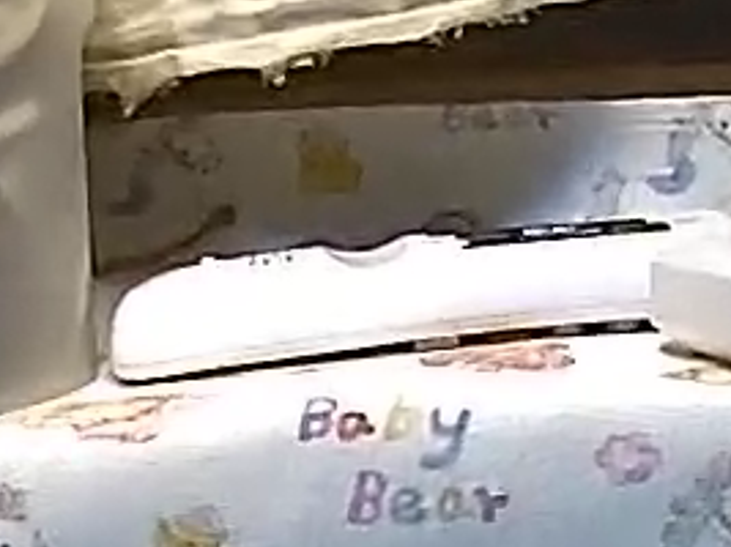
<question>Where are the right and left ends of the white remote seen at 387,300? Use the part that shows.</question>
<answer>675,278 and 100,335</answer>
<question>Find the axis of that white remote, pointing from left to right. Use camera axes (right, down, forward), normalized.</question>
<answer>[1.00, -0.10, 0.01]</answer>
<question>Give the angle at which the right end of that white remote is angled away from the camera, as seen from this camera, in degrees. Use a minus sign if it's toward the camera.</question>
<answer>1</answer>
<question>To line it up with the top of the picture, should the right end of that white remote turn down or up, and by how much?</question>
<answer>Turn it down by 6°.</answer>
